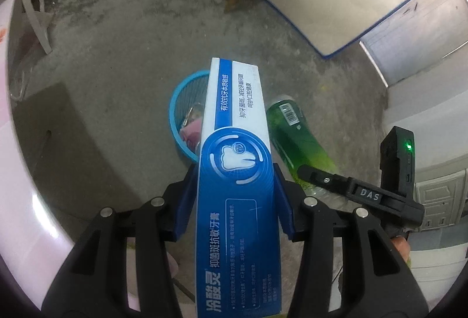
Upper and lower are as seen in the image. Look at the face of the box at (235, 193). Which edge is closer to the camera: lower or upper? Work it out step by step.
Normal (right, down, forward): [0.22, -0.44, -0.87]
Result: Lower
